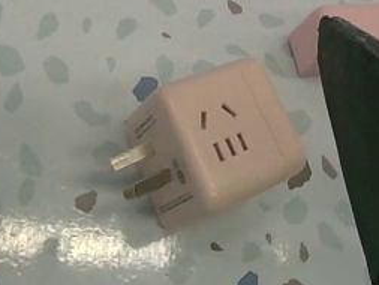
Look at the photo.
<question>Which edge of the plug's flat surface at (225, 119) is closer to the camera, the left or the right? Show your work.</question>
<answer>Normal (right, down, forward): x=0.36, y=-0.26, z=-0.89
Result: The left edge</answer>
